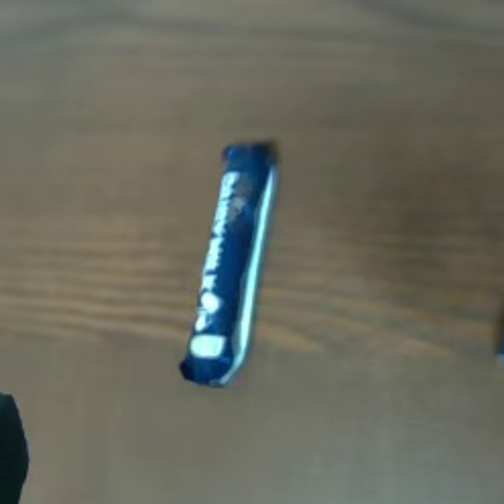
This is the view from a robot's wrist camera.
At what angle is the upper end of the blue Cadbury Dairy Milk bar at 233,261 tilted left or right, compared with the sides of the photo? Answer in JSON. {"direction": "right", "degrees": 9}
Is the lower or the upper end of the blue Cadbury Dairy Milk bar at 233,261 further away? Upper
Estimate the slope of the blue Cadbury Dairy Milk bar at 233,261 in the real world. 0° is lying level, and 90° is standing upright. 1 degree
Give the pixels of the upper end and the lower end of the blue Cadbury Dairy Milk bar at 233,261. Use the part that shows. 253,142 and 213,385
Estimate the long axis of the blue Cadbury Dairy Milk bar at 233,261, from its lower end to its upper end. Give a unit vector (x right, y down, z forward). x=0.14, y=-0.95, z=0.29
